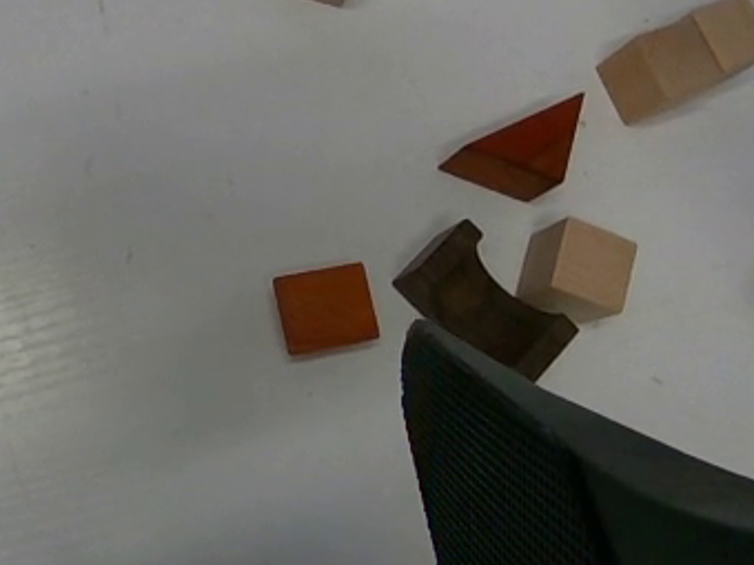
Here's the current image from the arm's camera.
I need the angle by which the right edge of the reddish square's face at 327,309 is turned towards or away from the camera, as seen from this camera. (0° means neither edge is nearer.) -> 15° away.
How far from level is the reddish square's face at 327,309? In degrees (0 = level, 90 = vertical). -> 1°.
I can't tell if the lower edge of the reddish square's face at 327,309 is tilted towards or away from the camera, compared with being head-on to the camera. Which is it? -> Towards.
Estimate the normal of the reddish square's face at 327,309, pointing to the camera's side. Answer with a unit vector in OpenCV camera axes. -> (0.31, -0.19, -0.93)
